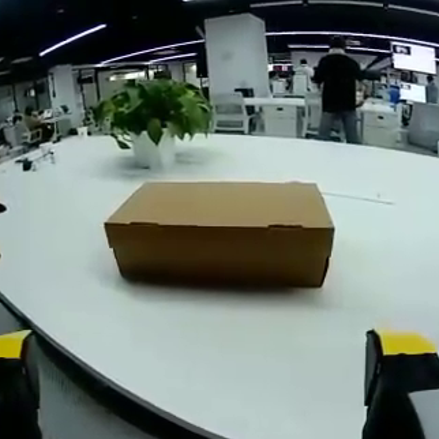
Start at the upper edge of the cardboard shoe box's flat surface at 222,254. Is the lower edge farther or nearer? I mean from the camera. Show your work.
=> Normal (right, down, forward): [-0.15, 0.47, -0.87]
Result: farther
